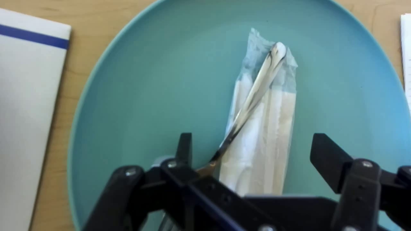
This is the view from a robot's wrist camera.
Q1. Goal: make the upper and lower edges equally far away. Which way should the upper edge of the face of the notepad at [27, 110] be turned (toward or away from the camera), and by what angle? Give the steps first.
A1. Normal (right, down, forward): (0.24, -0.04, -0.97)
Result: Turn it 4 degrees toward the camera

